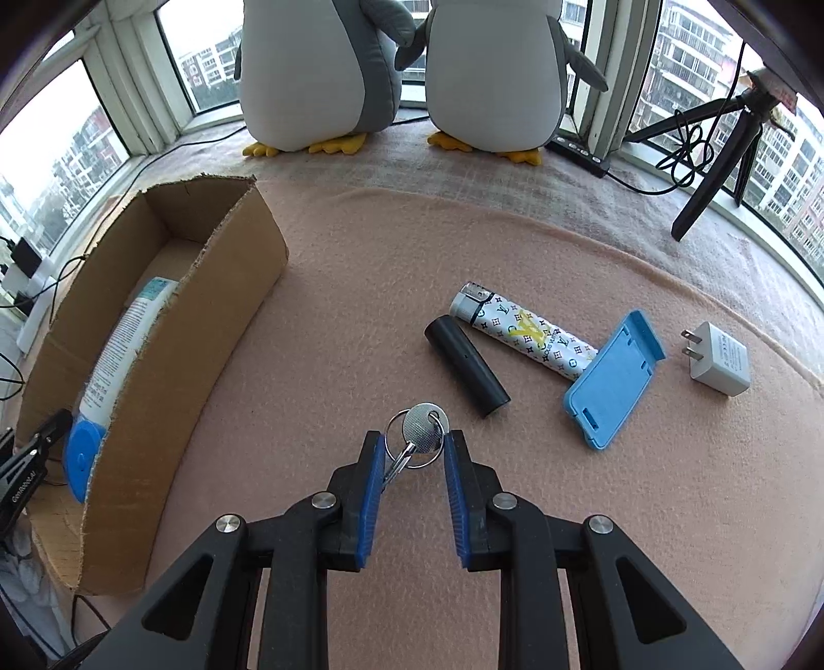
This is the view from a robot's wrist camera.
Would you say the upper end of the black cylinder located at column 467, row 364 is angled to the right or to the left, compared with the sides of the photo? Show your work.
Ends: upper column 435, row 319; lower column 498, row 409
Result: to the left
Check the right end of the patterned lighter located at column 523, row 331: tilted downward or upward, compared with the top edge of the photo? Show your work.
Ends: right column 588, row 369; left column 455, row 295
Result: downward
